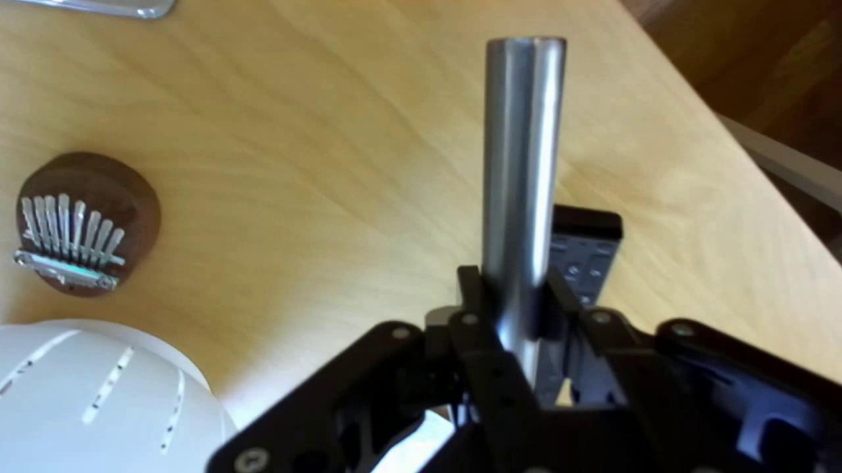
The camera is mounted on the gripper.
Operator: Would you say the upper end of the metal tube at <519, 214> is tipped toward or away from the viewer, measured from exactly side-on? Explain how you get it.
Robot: Ends: upper <523, 37>; lower <514, 383>
Axis, lower to upper (right, down, forward): [-0.05, -0.93, -0.38]
Result: toward
